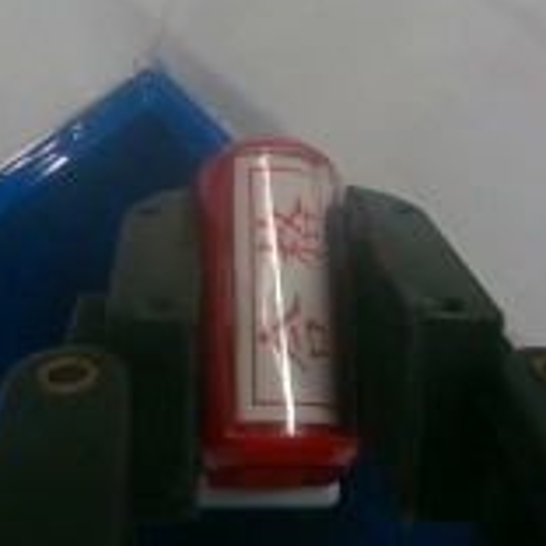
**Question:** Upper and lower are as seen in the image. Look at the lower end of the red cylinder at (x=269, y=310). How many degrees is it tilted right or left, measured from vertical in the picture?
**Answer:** 0°

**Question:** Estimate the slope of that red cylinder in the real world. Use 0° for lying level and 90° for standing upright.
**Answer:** 1°

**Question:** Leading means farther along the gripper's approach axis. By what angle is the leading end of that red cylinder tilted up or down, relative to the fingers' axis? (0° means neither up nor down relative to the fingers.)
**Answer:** Up by 45°

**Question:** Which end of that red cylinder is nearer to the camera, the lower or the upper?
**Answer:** The lower end

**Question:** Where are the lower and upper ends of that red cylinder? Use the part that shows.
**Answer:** (x=270, y=488) and (x=268, y=141)

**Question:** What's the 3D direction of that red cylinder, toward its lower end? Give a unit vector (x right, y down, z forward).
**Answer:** (0.00, 0.92, -0.39)

